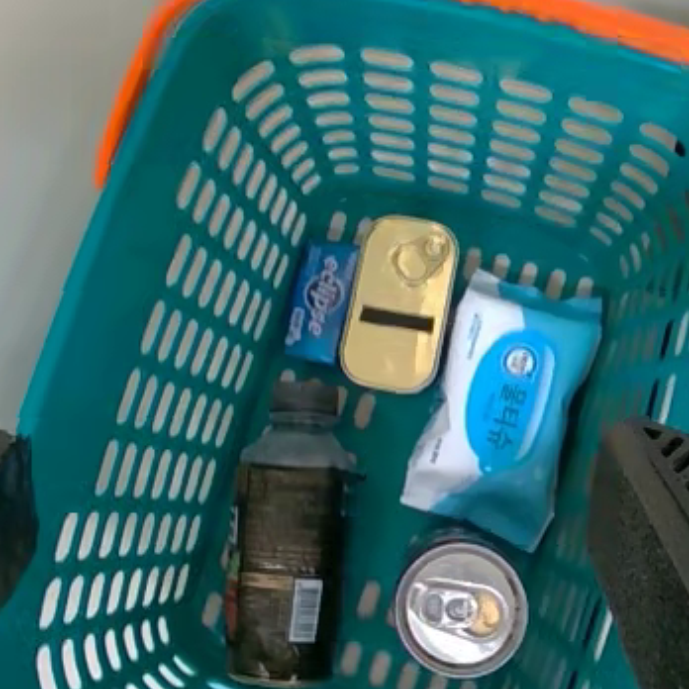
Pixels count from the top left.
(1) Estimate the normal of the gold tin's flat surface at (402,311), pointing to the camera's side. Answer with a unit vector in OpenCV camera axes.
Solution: [-0.11, -0.17, -0.98]
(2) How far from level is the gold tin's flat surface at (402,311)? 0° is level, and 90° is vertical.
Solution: 1 degree
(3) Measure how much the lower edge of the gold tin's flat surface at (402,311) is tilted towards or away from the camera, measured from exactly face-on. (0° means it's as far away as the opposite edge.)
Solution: 12 degrees towards the camera
